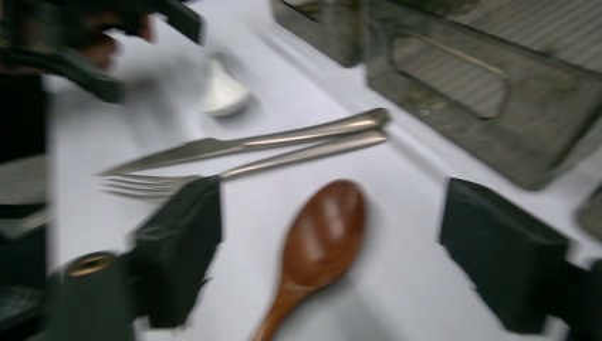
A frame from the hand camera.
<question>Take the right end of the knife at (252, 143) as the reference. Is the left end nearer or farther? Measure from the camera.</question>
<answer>Farther.</answer>
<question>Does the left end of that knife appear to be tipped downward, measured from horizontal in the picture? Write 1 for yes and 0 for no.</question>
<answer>1</answer>
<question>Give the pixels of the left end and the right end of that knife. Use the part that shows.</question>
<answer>(98, 169) and (389, 120)</answer>
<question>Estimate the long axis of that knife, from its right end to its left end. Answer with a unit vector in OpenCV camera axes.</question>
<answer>[-0.98, 0.15, 0.13]</answer>
